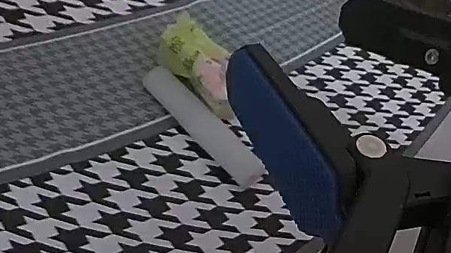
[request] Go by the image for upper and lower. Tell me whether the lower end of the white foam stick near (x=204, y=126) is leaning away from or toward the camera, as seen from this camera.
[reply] toward
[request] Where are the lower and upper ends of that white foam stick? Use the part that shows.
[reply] (x=256, y=181) and (x=152, y=69)
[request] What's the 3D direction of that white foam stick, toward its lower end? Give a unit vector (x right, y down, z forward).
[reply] x=0.65, y=0.67, z=-0.36
